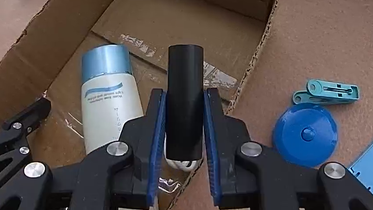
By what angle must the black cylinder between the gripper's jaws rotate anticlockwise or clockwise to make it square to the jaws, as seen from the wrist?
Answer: 0°
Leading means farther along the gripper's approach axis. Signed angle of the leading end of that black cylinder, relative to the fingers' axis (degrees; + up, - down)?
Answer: 57
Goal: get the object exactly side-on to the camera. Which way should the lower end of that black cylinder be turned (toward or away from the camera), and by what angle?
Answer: turn it away from the camera by 2°
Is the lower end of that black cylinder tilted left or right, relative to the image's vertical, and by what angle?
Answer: 0°
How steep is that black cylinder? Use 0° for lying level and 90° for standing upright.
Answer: 16°
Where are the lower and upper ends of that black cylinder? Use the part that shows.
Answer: (184, 160) and (184, 44)
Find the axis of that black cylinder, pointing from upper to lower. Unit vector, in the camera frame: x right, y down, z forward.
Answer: x=0.00, y=1.00, z=-0.02
